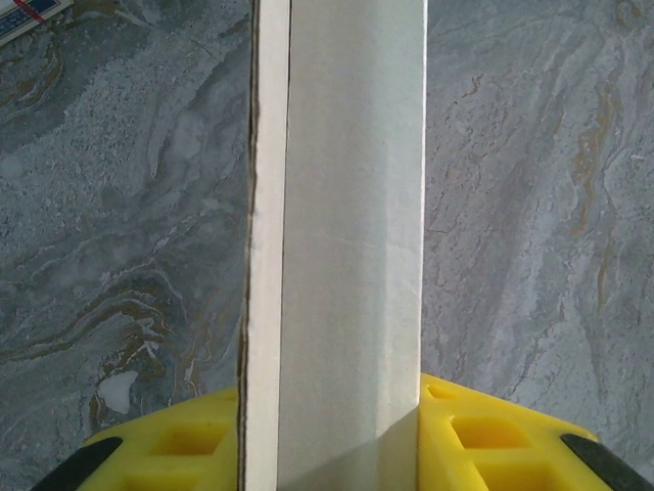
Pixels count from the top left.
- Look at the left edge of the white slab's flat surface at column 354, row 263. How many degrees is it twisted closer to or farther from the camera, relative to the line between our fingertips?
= 9 degrees closer
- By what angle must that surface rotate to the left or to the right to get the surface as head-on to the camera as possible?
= Turn it 12 degrees left
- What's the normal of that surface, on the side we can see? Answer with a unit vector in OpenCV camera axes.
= [0.14, -0.02, -0.99]
